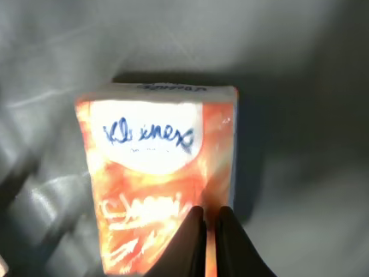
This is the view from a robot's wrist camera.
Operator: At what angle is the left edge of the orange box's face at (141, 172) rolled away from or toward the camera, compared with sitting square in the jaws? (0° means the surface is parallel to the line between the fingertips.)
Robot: 8° away
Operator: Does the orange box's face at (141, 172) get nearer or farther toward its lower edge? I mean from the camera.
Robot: farther
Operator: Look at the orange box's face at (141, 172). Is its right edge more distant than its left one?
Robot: no
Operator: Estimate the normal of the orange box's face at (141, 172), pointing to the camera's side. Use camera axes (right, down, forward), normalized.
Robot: (-0.21, 0.33, -0.92)
